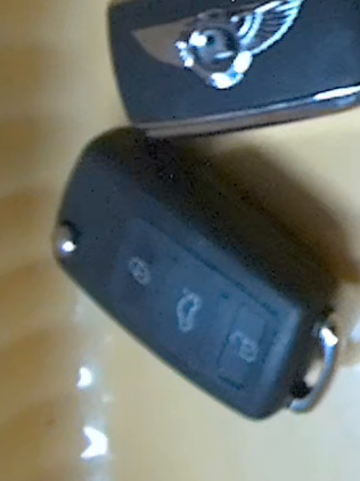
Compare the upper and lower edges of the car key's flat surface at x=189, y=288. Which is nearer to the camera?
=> Upper
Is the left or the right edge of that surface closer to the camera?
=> Right
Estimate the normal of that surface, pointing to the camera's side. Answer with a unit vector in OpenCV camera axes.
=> x=-0.59, y=0.20, z=-0.78
